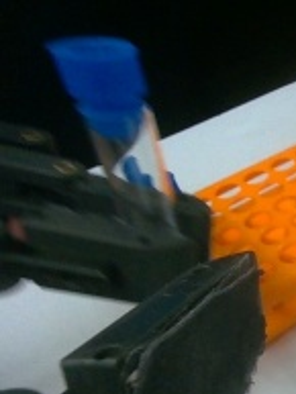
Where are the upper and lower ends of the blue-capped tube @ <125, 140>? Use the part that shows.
<89, 37> and <156, 229>
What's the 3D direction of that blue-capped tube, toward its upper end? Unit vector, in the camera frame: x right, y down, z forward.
x=-0.22, y=-0.83, z=-0.51
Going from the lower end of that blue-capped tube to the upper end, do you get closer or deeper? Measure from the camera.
closer
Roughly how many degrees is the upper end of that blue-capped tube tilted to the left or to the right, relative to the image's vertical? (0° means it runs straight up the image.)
19 degrees left
